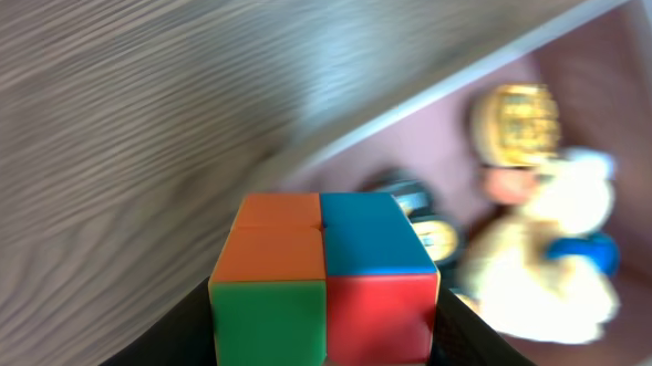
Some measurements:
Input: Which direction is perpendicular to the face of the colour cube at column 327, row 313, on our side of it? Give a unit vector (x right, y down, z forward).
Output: [0.09, 0.24, -0.97]
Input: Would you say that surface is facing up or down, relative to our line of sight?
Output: down
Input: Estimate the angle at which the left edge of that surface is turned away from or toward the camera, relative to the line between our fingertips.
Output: 6° toward
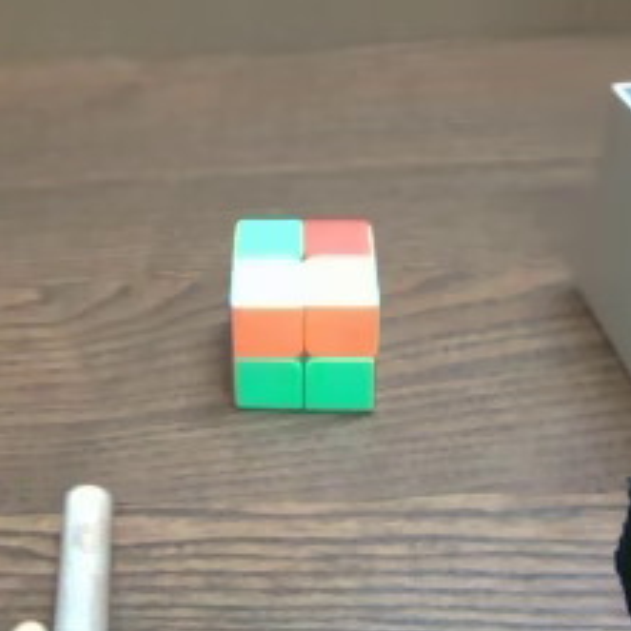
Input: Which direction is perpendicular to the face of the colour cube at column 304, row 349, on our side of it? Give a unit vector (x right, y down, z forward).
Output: [0.01, 0.65, -0.76]
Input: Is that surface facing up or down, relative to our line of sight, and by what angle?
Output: 43° down
